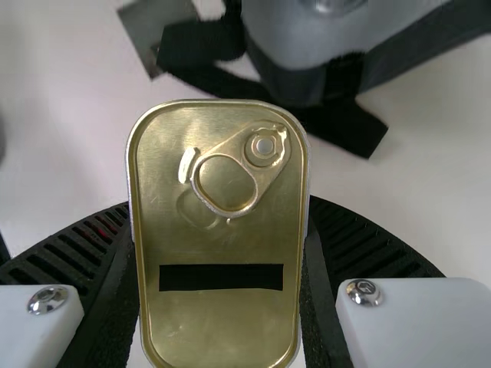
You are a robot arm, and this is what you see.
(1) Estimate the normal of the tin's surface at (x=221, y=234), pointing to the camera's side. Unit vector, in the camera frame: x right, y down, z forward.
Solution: x=0.01, y=0.14, z=-0.99
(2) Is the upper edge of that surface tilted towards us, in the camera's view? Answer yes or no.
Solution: Yes.
